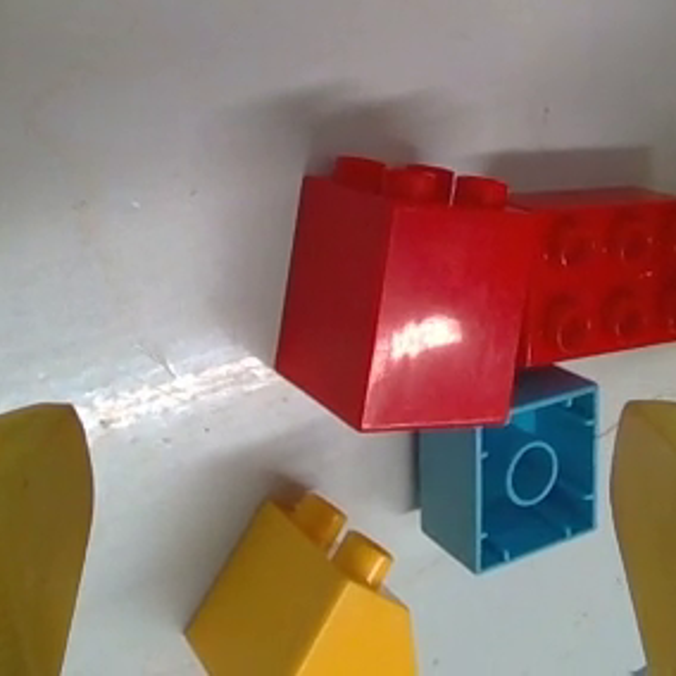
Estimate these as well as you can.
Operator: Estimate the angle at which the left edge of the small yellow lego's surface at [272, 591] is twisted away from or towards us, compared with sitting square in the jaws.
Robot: 41 deg away.
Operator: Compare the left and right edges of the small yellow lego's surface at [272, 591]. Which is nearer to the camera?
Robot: Right.
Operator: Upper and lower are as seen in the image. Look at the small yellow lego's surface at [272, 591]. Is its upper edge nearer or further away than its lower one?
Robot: Further away.
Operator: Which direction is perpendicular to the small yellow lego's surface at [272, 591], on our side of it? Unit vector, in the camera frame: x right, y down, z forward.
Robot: [-0.67, -0.43, -0.60]
